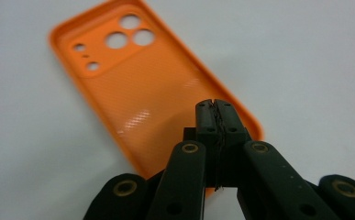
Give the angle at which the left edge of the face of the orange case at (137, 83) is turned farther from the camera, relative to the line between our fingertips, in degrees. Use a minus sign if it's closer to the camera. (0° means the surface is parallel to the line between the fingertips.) -3
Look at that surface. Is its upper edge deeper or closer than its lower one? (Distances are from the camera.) deeper
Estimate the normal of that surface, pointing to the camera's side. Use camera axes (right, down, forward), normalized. x=-0.03, y=-0.37, z=-0.93
